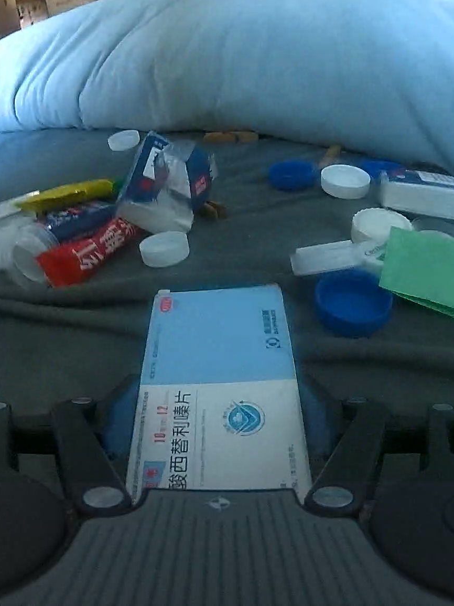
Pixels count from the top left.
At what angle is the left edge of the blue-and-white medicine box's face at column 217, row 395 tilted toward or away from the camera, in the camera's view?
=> away by 5 deg
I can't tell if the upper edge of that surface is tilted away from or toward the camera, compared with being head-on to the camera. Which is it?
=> away
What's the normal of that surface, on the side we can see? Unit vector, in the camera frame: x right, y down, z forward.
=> x=-0.06, y=-0.73, z=-0.68
